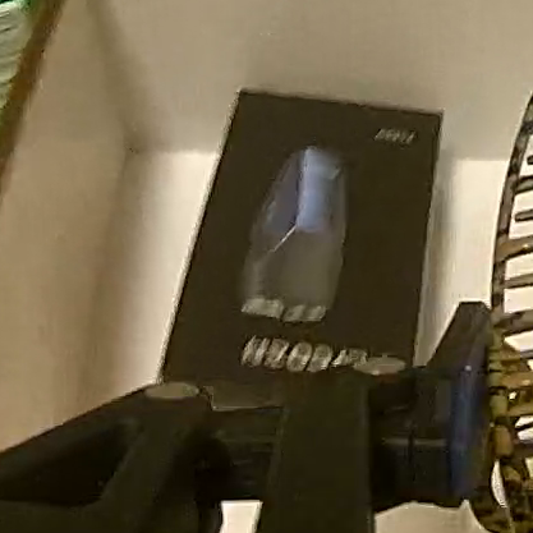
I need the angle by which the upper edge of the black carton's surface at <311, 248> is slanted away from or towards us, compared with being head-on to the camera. Away from us by 35°
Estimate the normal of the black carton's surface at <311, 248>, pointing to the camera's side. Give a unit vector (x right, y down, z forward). (-0.06, -0.56, -0.83)
